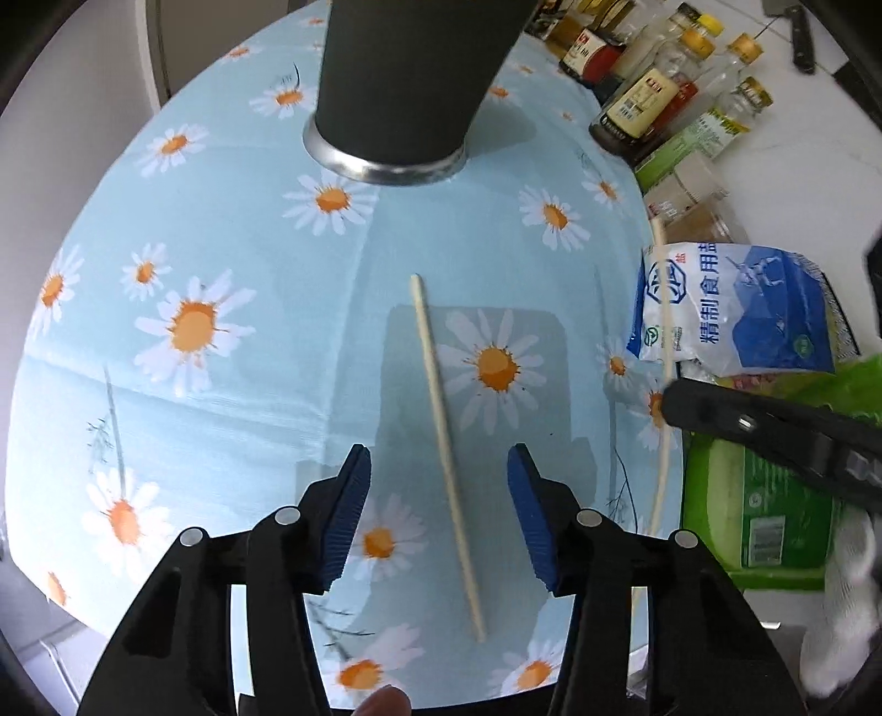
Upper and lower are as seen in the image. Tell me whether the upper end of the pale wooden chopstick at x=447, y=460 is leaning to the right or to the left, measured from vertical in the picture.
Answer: left
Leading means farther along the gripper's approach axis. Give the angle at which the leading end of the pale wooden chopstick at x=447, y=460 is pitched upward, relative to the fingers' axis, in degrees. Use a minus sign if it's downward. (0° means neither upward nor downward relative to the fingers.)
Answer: 62
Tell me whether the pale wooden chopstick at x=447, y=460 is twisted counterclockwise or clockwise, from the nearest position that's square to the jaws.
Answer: CCW
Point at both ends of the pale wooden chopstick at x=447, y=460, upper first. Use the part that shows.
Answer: x=415, y=274 and x=480, y=642
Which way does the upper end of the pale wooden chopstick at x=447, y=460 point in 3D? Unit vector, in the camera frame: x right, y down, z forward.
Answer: x=-0.17, y=-0.96, z=0.24
